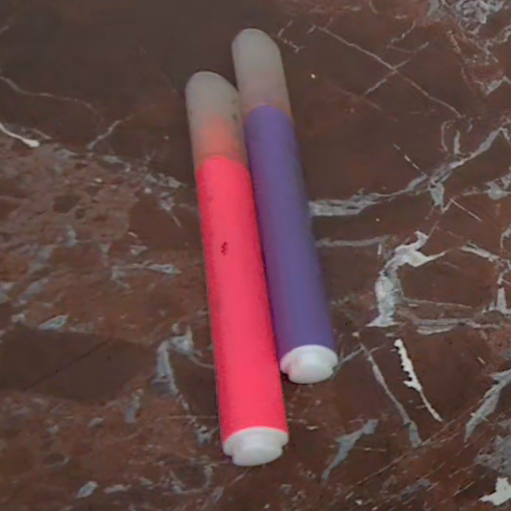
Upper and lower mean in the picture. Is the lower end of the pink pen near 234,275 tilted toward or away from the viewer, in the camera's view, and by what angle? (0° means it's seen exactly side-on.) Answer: toward by 36 degrees
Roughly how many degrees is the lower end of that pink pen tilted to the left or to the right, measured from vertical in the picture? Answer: right by 8 degrees
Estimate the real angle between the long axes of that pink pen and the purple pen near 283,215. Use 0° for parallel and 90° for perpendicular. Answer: 0 degrees
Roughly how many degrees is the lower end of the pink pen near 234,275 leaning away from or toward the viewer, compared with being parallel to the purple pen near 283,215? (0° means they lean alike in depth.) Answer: 0 degrees
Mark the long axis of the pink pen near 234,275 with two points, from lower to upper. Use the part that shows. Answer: 259,464 and 207,72
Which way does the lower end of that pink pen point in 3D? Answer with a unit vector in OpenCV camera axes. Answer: x=0.08, y=0.81, z=-0.58
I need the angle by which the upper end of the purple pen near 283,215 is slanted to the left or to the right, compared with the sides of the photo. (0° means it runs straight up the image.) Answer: left by 10 degrees
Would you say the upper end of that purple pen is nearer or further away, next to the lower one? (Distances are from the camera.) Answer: further away
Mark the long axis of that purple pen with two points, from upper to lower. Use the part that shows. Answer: 251,29 and 312,382
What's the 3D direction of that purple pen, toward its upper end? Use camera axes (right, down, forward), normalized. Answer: x=-0.08, y=-0.80, z=0.59
